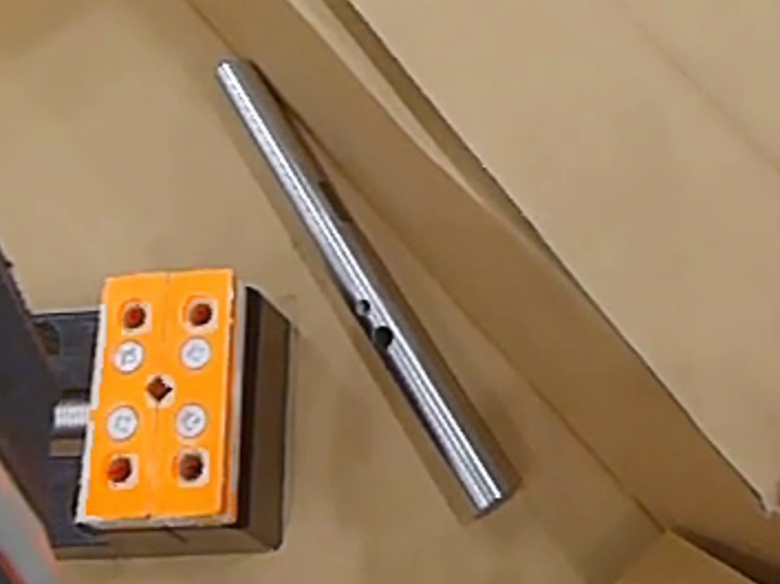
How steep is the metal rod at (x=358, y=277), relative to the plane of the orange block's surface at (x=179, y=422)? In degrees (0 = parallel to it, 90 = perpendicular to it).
1 degree
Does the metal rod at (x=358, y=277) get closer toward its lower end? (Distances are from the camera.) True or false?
true
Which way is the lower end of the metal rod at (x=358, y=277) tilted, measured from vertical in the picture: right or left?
right
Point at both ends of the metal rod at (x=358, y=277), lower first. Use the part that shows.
(x=501, y=504) and (x=223, y=60)
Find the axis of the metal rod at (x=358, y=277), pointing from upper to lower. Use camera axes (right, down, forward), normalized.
[0.51, 0.79, -0.34]
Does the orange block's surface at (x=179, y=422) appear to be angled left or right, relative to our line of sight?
left
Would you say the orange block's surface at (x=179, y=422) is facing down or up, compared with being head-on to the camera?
up
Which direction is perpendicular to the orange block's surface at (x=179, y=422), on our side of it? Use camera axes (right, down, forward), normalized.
[-0.11, -0.30, -0.95]
